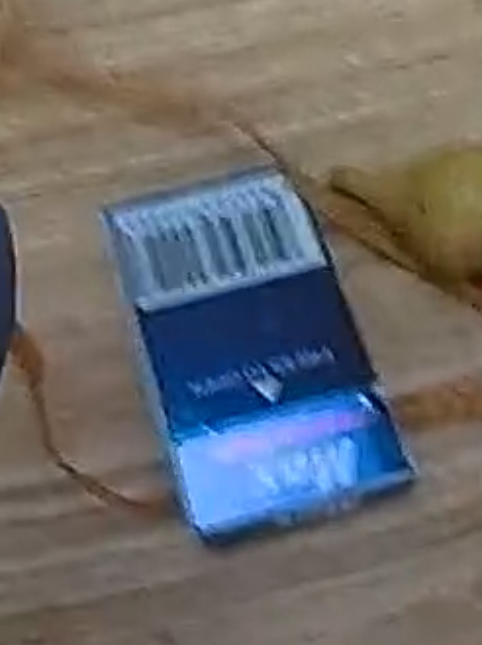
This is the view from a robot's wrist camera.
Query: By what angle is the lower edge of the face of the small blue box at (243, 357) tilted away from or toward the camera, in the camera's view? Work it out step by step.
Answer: Normal (right, down, forward): x=-0.05, y=-0.42, z=-0.90
Result: 23° toward.
